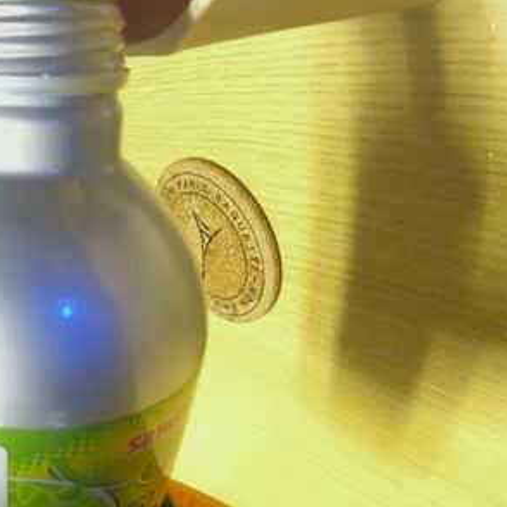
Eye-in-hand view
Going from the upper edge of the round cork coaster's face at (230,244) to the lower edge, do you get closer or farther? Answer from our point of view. farther
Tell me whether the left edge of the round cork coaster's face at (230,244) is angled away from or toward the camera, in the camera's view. away from the camera
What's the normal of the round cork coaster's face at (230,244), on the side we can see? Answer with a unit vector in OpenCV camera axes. (-0.69, 0.40, -0.61)
